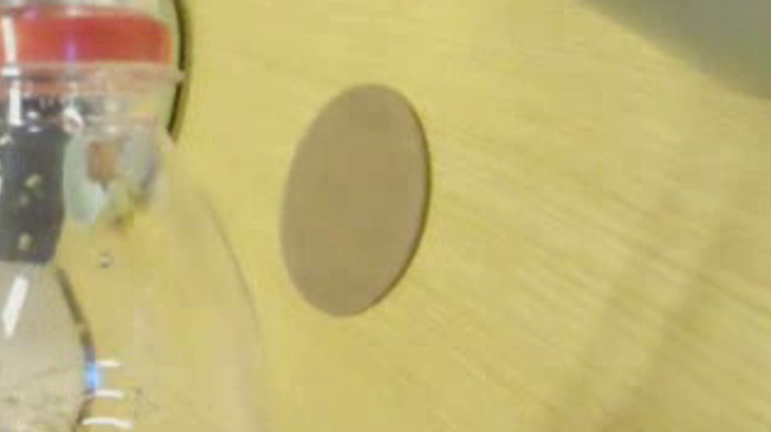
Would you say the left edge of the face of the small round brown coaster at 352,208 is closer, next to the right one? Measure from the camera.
no
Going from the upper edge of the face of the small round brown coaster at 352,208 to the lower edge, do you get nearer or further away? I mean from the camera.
nearer
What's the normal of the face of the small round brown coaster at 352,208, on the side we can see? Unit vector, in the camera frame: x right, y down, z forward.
[-0.78, -0.16, -0.61]
